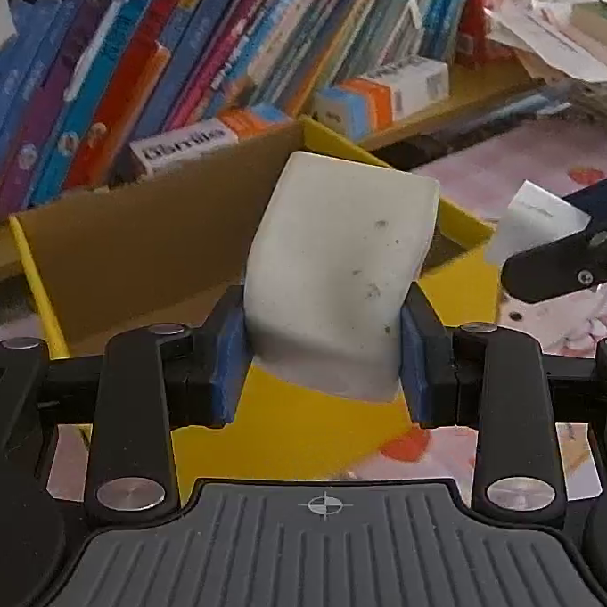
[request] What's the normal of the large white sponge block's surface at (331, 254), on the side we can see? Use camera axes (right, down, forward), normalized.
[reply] x=-0.03, y=-0.47, z=-0.88
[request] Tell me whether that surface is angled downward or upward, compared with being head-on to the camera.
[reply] upward
